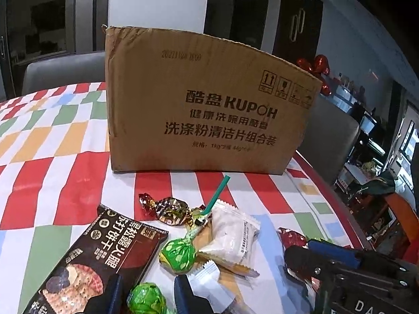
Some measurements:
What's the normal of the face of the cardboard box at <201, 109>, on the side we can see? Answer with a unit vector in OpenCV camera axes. x=0.32, y=0.58, z=-0.75
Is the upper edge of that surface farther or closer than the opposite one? closer
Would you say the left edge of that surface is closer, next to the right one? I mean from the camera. yes
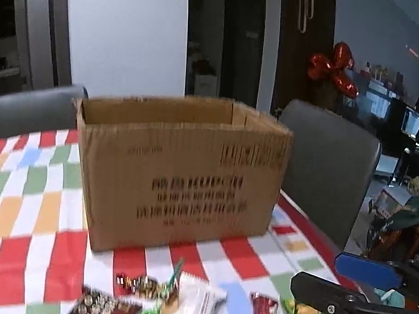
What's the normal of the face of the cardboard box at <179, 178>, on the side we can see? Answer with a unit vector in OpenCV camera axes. x=0.37, y=0.42, z=-0.83
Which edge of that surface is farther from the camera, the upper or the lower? the lower edge
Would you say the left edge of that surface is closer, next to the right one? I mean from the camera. yes
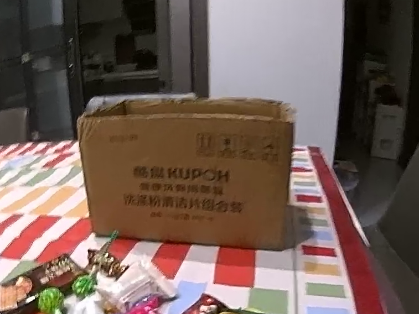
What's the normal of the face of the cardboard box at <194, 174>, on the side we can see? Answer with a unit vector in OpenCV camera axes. x=-0.17, y=0.31, z=-0.93
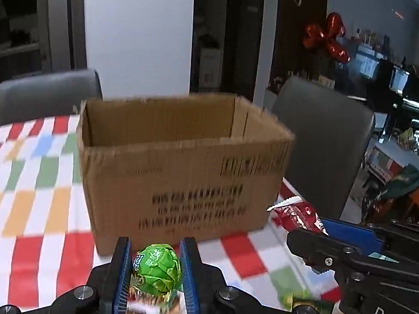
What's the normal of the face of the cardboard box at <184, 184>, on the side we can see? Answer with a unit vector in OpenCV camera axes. x=0.35, y=0.52, z=-0.78
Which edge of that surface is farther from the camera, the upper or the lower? the lower edge
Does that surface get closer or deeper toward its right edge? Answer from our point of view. deeper
